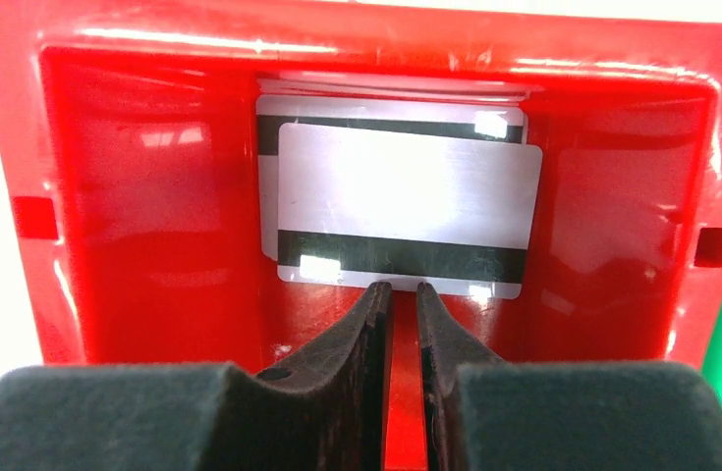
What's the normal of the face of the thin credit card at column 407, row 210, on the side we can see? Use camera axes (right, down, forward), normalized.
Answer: (-0.13, 0.28, -0.95)
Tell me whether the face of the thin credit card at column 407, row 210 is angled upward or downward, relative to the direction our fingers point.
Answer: upward
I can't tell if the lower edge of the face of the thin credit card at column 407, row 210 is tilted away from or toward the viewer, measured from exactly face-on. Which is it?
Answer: away from the viewer
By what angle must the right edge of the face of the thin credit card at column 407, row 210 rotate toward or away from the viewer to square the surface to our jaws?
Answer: 0 degrees
